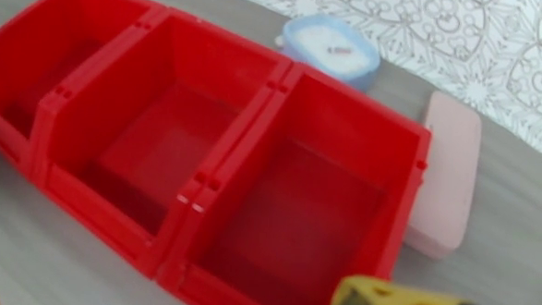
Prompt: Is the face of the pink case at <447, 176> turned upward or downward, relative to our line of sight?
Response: up

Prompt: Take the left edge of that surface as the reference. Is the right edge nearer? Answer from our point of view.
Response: no

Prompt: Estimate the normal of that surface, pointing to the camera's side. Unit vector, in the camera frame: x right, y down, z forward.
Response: (0.13, -0.54, -0.83)

